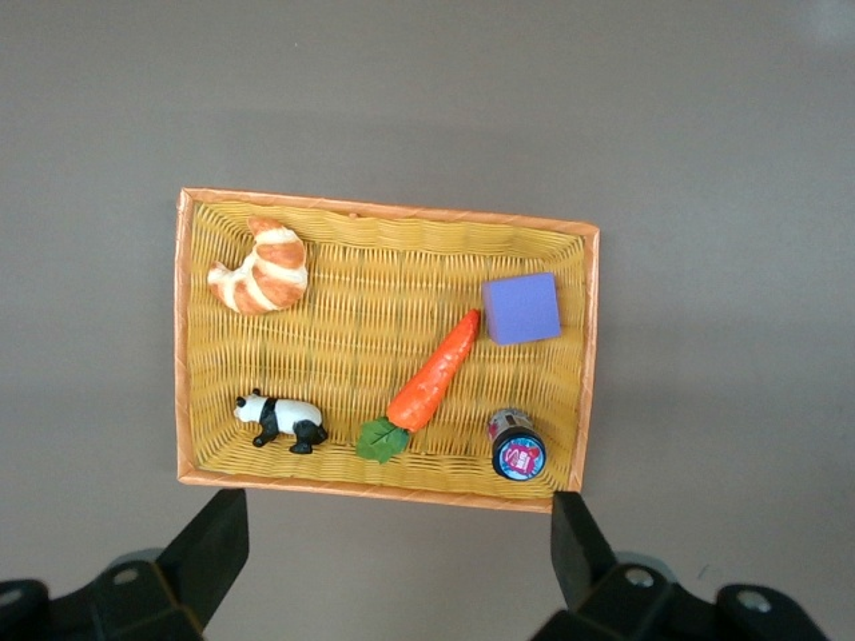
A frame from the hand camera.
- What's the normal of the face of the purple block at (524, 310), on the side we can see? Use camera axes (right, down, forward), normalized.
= (-0.02, 0.07, -1.00)
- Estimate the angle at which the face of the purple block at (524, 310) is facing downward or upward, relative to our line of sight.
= 3° downward.
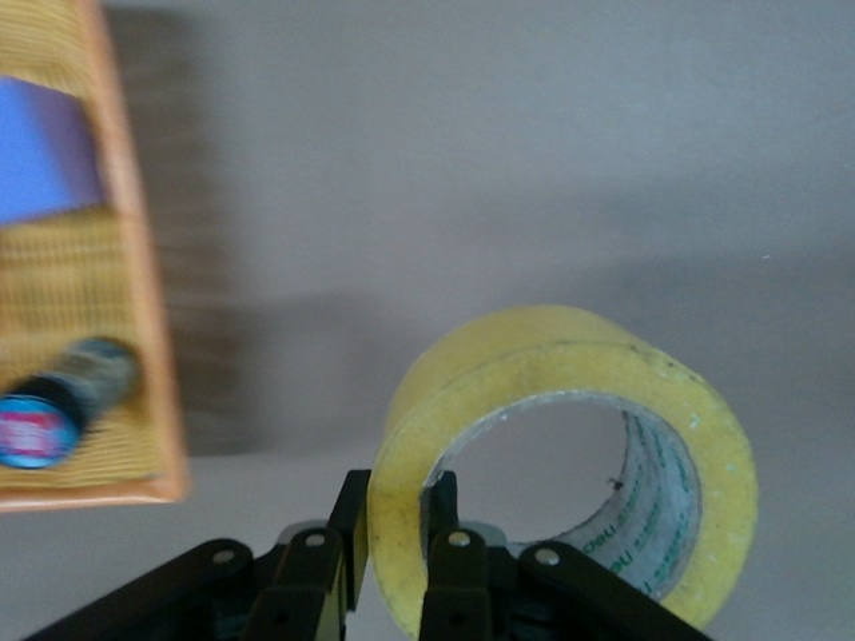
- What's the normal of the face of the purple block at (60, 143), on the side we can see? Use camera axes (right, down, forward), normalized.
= (0.97, -0.19, -0.17)
